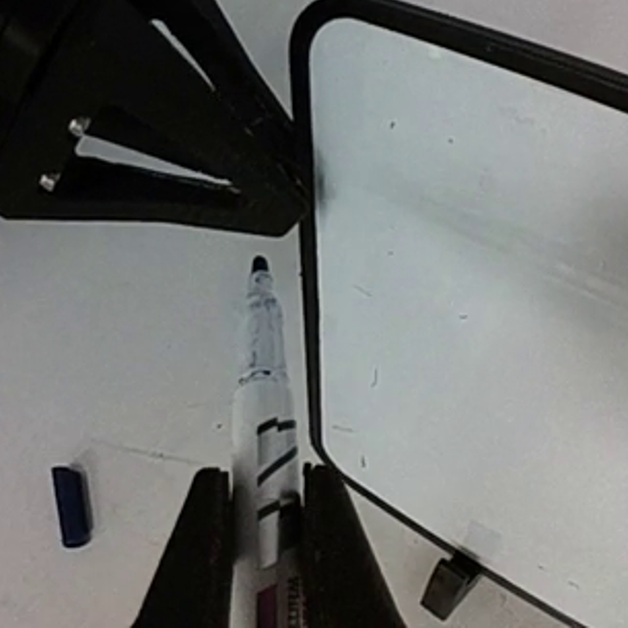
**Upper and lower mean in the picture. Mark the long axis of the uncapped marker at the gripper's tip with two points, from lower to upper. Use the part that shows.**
(266, 627) and (263, 256)

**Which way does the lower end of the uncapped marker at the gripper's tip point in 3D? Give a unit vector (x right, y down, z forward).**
x=0.06, y=0.67, z=-0.74

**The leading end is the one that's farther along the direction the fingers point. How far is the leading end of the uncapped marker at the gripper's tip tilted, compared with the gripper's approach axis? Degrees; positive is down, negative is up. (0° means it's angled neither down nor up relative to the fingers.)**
-1

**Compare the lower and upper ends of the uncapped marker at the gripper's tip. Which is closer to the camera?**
lower

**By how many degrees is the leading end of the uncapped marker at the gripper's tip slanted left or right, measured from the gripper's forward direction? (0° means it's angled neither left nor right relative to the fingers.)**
left by 1°

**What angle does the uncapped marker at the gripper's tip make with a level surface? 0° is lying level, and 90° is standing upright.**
19°

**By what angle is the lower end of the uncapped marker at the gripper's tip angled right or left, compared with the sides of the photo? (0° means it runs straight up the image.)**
right by 1°

